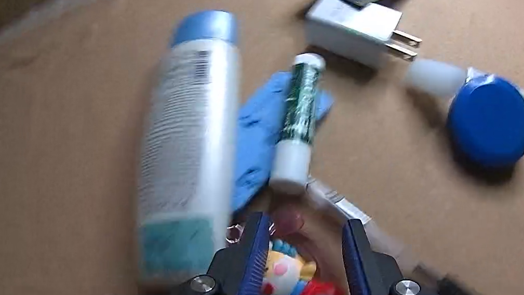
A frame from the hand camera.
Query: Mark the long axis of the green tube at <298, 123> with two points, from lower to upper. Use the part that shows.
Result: <286, 193> and <310, 53>
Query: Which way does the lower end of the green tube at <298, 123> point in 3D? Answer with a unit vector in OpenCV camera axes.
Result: (-0.20, 0.90, -0.38)
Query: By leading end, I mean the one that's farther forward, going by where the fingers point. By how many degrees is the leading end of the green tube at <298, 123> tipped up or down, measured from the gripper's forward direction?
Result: Up by 50°.
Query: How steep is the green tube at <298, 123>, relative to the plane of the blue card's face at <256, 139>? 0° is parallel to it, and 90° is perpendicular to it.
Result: 5°.
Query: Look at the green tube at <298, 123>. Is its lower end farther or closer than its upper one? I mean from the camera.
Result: Closer.
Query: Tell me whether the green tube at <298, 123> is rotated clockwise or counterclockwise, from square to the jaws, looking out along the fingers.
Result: Clockwise.
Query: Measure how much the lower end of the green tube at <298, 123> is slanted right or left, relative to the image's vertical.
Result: Left by 10°.
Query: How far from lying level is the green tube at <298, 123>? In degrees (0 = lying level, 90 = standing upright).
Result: 1°.
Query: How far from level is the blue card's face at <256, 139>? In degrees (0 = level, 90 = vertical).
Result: 3°.
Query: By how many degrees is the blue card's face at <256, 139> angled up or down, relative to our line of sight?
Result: Up by 30°.
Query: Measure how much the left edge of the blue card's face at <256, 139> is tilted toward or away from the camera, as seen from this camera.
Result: Away by 9°.
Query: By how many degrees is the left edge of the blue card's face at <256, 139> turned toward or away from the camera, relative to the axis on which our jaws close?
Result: Away by 1°.
